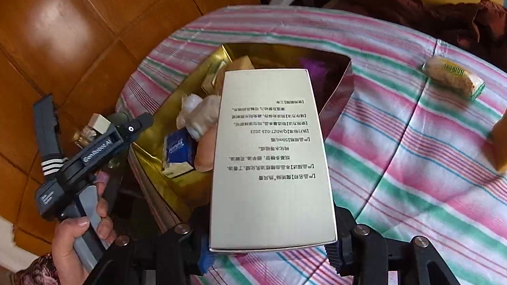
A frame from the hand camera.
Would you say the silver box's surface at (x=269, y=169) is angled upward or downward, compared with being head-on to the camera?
Up.
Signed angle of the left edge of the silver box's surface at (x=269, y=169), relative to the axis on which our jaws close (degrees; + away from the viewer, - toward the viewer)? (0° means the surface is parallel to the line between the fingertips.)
0
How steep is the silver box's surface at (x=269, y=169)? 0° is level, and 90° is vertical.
20°.
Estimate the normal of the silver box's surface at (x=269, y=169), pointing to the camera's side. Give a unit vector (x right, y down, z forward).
(-0.08, -0.46, -0.88)
